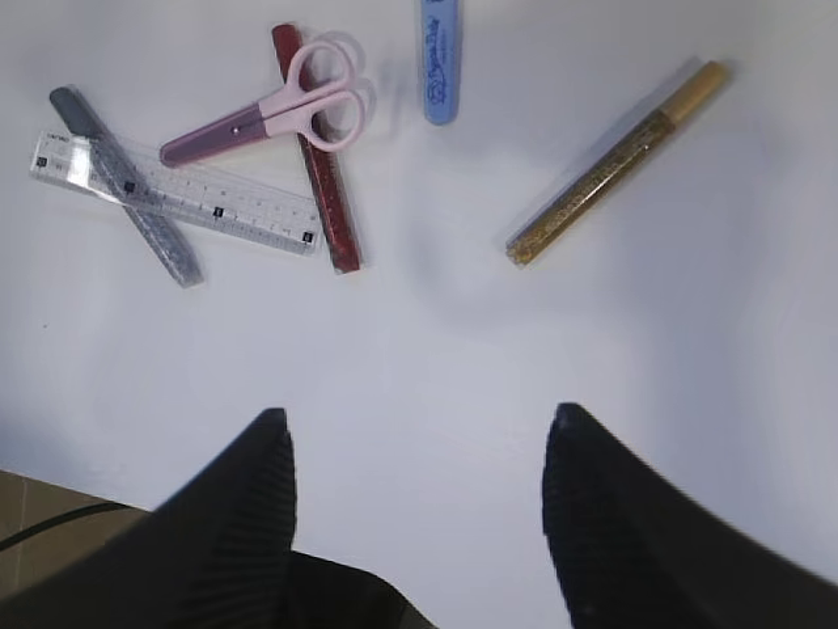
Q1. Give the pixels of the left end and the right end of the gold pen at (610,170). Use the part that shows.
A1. (511,259) and (724,66)

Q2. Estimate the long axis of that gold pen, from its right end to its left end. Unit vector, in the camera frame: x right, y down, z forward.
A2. (-0.72, 0.66, 0.23)

